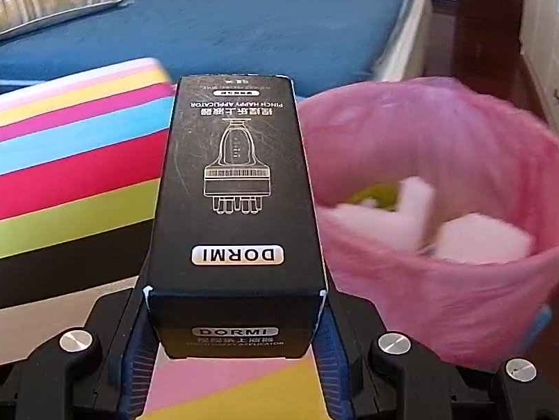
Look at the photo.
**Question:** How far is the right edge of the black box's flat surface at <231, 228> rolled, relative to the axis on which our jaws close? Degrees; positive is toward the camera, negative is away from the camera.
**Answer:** -1

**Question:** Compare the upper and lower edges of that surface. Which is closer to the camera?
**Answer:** Lower

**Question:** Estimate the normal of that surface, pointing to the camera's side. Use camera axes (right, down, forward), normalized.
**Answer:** x=0.10, y=-0.64, z=-0.76

